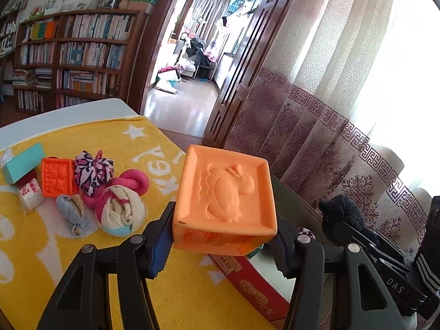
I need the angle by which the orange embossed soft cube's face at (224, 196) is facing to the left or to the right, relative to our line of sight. 18 deg to the right
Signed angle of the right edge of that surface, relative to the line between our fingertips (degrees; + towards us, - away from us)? -15
